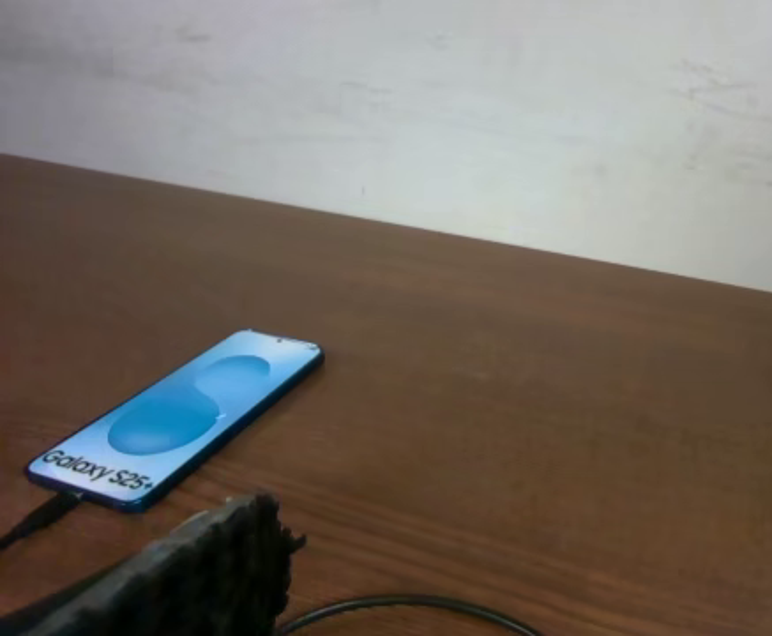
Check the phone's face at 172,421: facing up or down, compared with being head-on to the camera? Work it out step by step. Normal (right, down, forward): x=-0.06, y=-0.87, z=-0.49
Result: up
